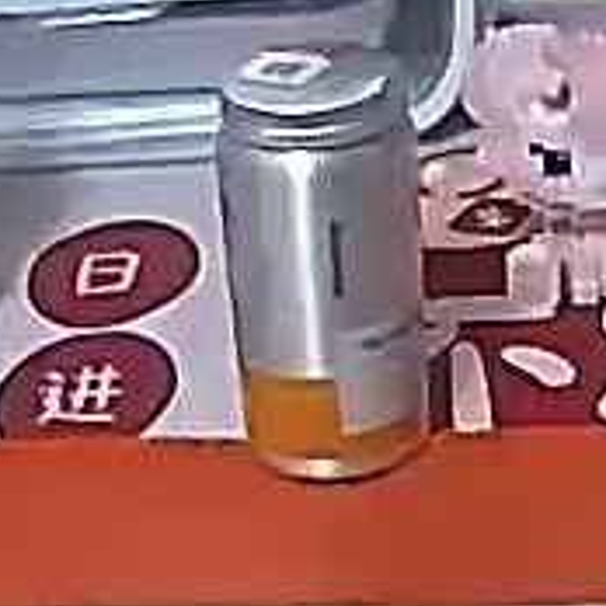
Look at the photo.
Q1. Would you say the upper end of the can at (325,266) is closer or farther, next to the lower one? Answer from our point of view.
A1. closer

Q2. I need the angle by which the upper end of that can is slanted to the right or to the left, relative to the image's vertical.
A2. 4 degrees left

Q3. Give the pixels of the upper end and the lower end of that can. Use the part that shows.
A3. (312,51) and (339,482)

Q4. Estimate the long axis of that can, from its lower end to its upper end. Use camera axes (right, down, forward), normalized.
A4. [-0.07, -0.90, -0.42]

